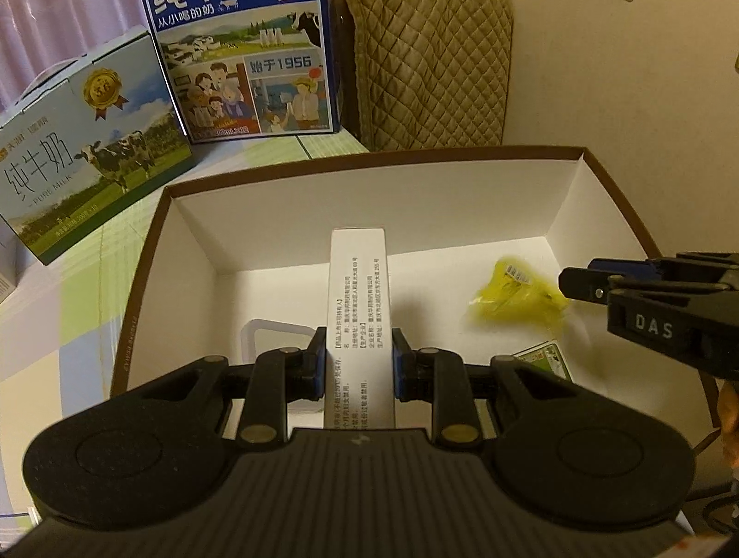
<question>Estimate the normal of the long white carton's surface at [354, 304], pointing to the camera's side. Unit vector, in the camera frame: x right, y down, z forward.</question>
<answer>[0.02, -0.54, -0.84]</answer>
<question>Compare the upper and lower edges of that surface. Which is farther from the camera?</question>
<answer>The upper edge</answer>
